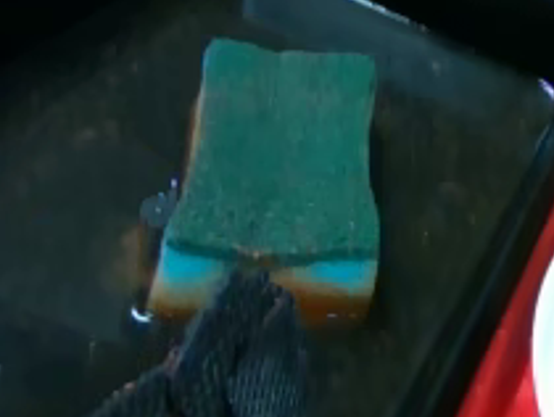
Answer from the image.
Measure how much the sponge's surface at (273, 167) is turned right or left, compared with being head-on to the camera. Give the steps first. Normal (right, down, forward): [0.06, -0.63, -0.77]
Result: right by 5°
